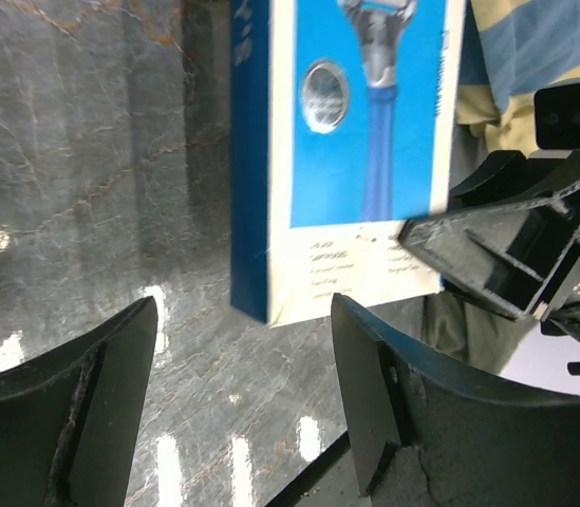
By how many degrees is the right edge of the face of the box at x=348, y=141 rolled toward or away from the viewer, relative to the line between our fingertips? Away from the viewer by 29 degrees
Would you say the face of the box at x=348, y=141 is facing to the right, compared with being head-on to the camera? Yes
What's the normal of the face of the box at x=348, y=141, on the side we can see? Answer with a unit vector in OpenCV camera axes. (0.57, 0.15, -0.81)
